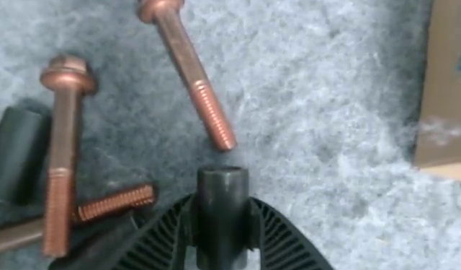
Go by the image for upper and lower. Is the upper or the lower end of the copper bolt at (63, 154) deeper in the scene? The upper end
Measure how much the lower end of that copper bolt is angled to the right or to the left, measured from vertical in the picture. 4 deg to the left
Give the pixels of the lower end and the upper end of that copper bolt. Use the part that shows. (56, 256) and (70, 56)
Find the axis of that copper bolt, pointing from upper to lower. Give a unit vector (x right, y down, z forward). x=0.09, y=0.94, z=-0.34
